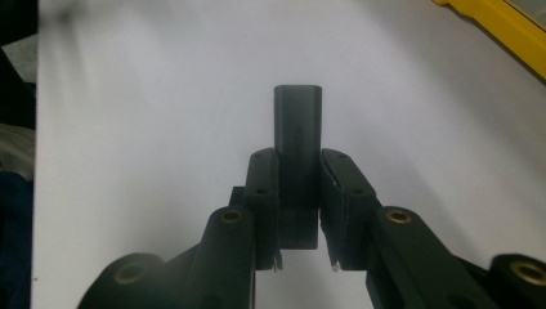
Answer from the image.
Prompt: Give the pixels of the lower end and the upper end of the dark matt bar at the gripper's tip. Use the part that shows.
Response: (299, 248) and (300, 85)

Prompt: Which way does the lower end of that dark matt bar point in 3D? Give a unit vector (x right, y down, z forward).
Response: [-0.02, 1.00, -0.09]

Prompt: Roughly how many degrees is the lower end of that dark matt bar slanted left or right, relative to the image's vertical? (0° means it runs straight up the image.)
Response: left by 1 degree

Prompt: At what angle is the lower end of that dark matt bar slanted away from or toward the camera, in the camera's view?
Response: toward by 3 degrees

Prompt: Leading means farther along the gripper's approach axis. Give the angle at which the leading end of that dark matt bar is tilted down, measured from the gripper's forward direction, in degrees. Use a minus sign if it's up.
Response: -67

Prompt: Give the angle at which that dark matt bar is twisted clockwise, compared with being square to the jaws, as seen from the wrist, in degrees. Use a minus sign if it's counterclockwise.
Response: 1

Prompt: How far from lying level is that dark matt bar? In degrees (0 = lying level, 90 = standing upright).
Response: 20 degrees

